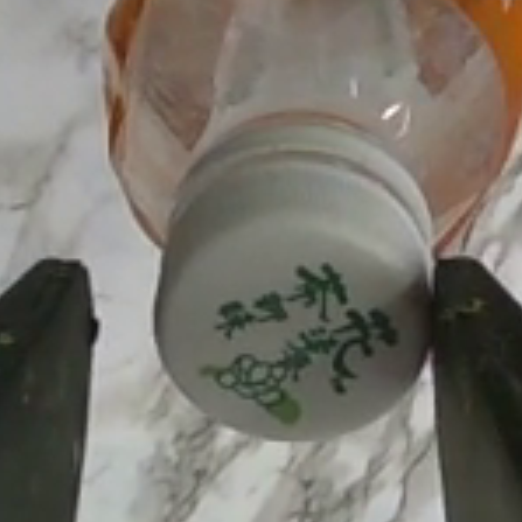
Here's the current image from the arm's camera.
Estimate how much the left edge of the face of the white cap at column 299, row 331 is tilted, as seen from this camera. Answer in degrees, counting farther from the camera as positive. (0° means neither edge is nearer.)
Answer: 4
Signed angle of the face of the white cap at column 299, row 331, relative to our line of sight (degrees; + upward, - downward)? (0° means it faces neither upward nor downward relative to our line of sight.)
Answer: -38
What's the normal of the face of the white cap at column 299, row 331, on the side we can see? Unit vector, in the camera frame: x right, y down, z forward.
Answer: x=-0.08, y=0.58, z=-0.81
